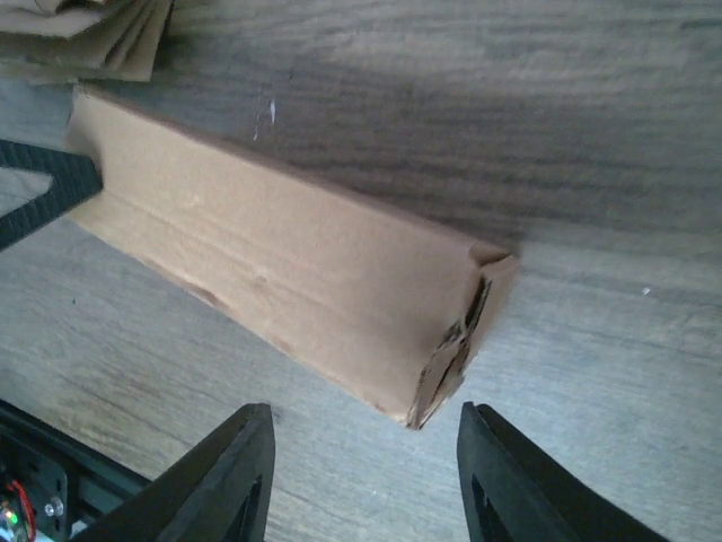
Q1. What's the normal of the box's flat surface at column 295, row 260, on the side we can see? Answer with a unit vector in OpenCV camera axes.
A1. [-0.40, -0.03, -0.91]

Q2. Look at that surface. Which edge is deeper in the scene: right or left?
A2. Left

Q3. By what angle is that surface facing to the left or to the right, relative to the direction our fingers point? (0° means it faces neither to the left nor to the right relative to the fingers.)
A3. 26 degrees left

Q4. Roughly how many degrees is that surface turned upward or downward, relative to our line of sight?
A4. 3 degrees up

